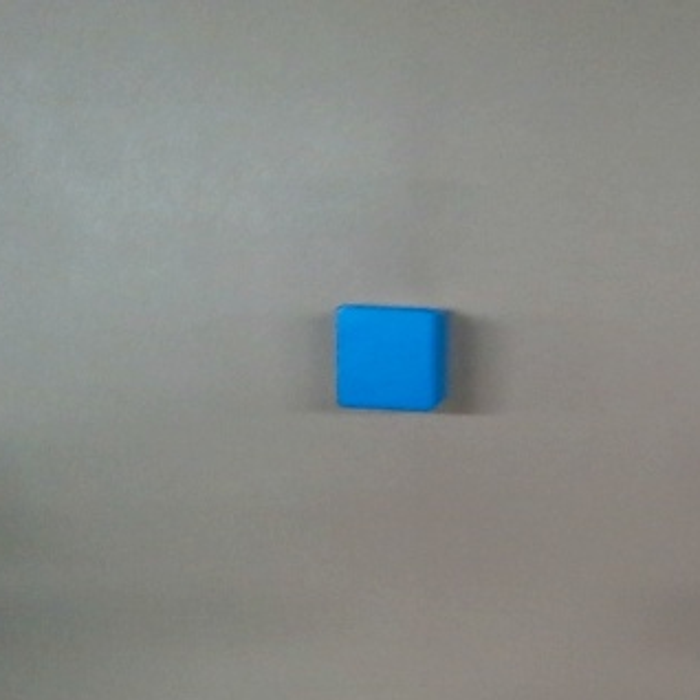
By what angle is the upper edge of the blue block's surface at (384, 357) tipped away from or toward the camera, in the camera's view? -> 5° toward the camera
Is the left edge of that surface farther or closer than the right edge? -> Farther
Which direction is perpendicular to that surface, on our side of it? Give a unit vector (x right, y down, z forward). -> (-0.22, 0.08, -0.97)
